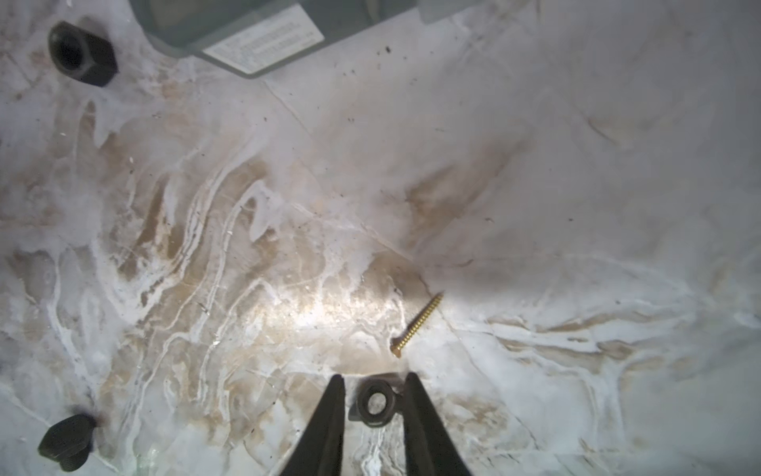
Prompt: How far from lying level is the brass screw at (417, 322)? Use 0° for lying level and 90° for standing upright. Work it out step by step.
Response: Ends: lower (392, 353); upper (442, 293)
Axis, upper to lower (right, down, forward): (-0.59, 0.77, 0.23)
Up: (-0.11, 0.24, -0.96)
Result: 2 degrees

